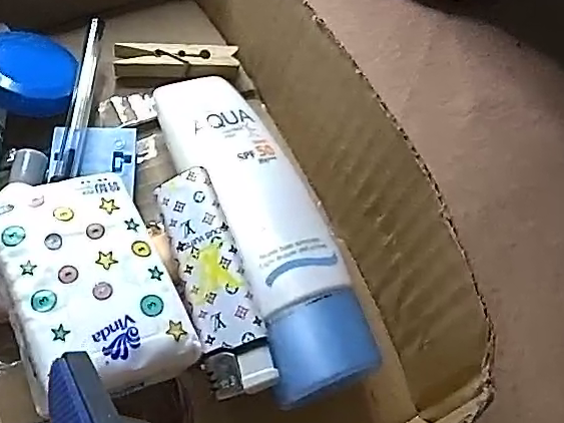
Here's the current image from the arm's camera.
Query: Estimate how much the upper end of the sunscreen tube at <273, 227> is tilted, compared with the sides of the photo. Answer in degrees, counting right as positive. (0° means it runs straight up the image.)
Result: -26
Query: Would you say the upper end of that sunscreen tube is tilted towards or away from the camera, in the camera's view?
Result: Away.
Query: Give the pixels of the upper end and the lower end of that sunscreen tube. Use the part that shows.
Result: <188, 71> and <342, 389>
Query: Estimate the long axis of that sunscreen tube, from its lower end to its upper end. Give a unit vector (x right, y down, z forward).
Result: [-0.43, -0.78, 0.46]
